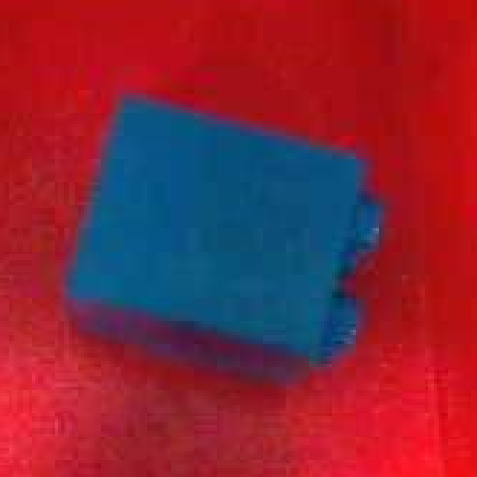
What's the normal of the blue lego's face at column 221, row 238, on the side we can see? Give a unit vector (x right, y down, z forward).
(0.06, -0.24, -0.97)
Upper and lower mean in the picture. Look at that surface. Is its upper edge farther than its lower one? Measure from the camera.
Yes.
